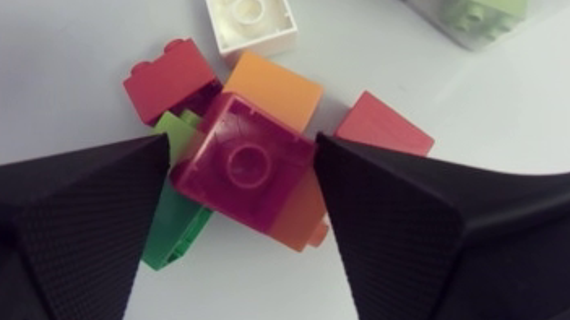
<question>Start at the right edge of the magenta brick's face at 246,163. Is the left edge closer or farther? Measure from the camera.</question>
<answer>closer</answer>
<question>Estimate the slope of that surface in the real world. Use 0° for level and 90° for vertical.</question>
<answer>19 deg</answer>
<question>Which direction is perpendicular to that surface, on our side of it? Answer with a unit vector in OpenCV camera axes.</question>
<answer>x=0.30, y=0.01, z=-0.96</answer>
